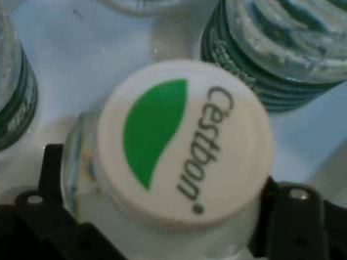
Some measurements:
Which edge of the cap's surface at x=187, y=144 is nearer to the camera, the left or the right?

the left edge

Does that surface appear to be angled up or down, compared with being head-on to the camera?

up

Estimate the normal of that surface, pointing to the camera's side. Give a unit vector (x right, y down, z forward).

x=0.13, y=-0.34, z=-0.93

